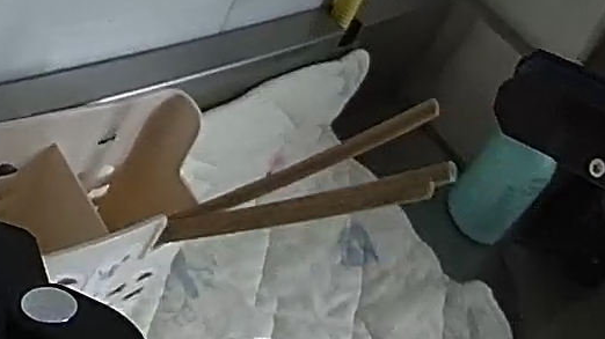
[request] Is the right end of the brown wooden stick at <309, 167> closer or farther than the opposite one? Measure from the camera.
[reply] Closer
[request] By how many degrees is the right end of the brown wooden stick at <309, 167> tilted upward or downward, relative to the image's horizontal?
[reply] 23° up
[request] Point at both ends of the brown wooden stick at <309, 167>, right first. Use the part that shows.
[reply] <439, 105> and <174, 220>
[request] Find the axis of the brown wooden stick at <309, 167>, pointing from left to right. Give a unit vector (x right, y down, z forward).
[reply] (0.87, -0.33, -0.37)
